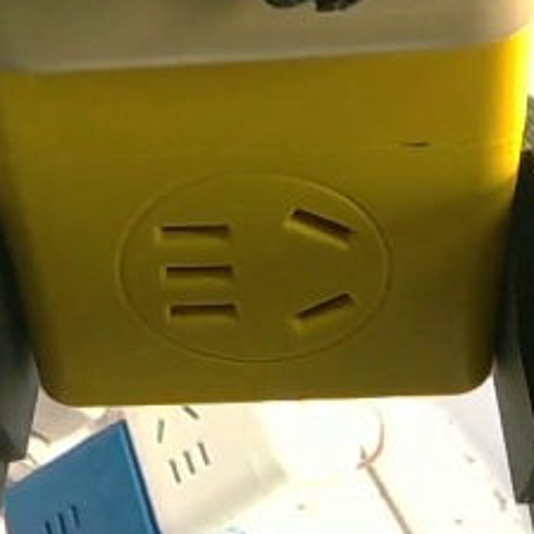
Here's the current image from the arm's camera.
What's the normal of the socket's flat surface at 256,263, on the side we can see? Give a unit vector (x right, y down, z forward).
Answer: [0.00, 0.71, -0.70]
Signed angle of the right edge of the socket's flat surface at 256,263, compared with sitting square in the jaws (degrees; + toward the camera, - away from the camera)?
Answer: -2
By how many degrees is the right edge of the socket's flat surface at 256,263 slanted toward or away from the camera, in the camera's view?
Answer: 1° toward
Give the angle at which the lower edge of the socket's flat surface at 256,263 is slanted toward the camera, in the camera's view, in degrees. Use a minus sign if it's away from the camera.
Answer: -45
